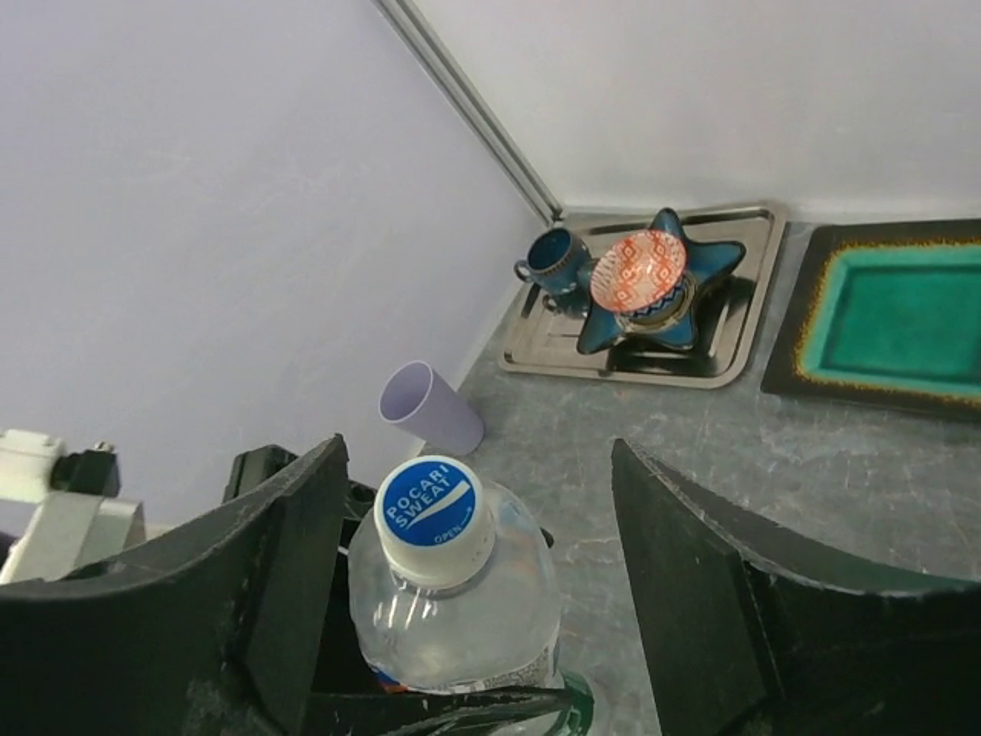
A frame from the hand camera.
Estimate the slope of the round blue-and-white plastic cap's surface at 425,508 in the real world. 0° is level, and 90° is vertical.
34°

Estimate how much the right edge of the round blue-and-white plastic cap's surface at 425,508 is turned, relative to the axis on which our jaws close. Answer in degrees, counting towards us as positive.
0

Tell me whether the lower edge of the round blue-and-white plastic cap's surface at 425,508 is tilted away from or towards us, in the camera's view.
towards

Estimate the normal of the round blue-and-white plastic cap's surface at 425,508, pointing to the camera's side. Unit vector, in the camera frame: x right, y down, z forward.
[0.00, -0.61, -0.79]

